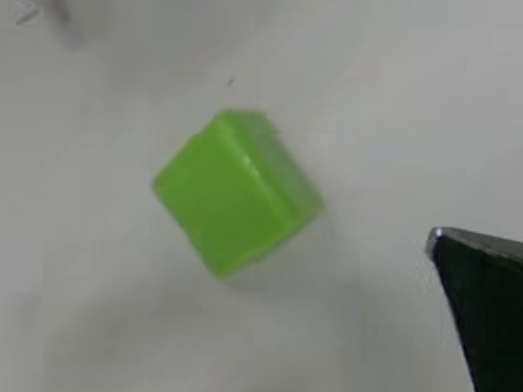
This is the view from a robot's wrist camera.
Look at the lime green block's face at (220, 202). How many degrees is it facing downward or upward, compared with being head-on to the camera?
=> Downward by 13°.
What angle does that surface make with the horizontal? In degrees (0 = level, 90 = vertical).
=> 43°.
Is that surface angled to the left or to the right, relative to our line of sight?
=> To the left.
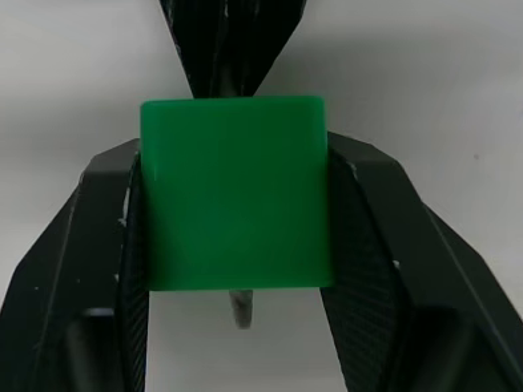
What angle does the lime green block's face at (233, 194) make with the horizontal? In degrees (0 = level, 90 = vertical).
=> 2°.
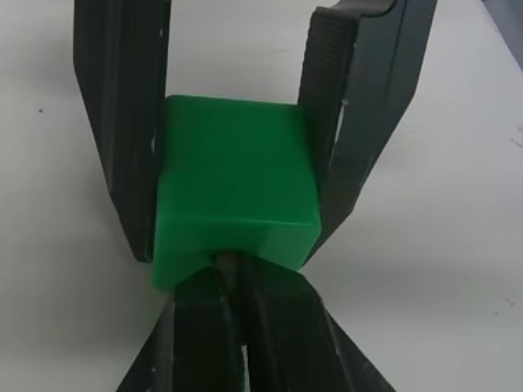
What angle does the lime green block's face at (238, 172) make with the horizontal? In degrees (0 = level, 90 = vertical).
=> 3°.
